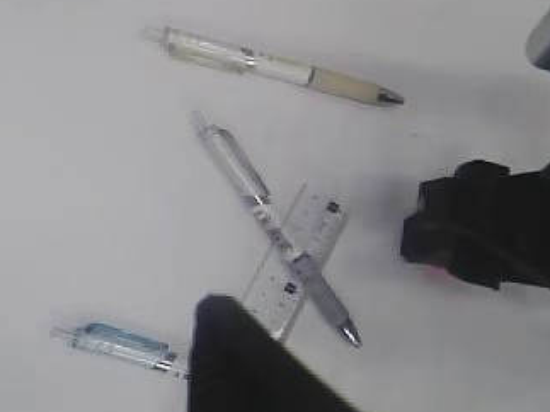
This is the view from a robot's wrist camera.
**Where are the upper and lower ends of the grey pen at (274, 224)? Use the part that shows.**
(198, 110) and (357, 348)

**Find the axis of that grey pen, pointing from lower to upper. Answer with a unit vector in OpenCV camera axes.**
x=-0.54, y=-0.84, z=-0.06

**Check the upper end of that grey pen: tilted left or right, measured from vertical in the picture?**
Left

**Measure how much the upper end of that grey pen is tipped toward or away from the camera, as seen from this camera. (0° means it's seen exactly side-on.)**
5° toward

